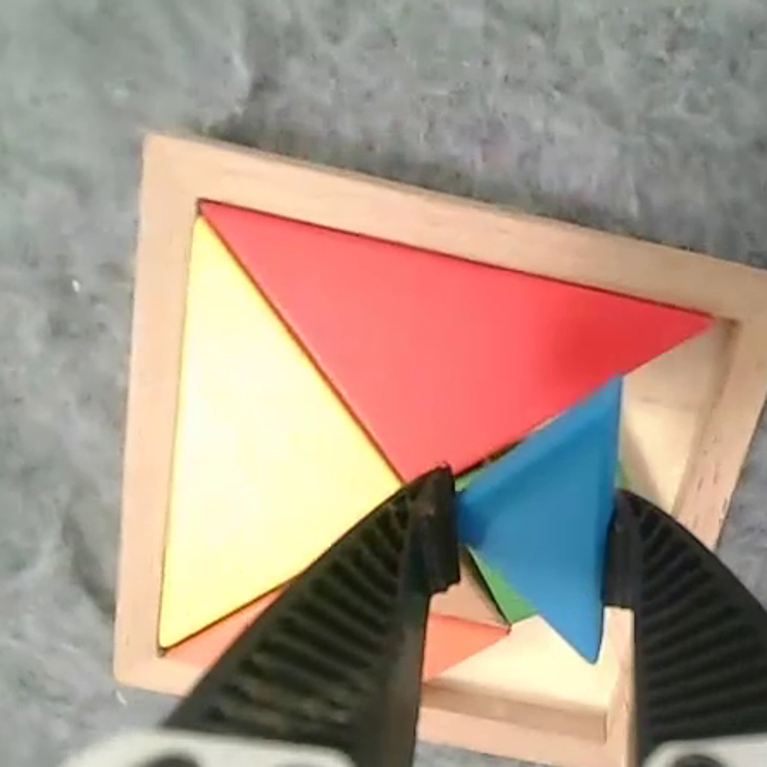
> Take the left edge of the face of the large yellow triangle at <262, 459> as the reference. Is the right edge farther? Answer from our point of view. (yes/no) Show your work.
Normal (right, down, forward): (-0.26, 0.32, -0.91)
Result: No.
